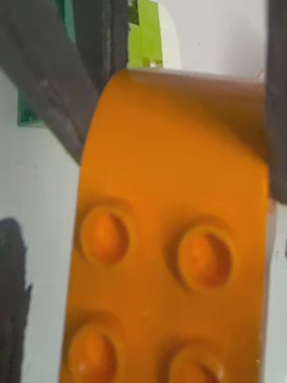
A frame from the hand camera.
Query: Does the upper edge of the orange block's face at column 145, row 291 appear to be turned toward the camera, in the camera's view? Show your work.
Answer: Normal (right, down, forward): [-0.21, 0.19, -0.96]
Result: yes
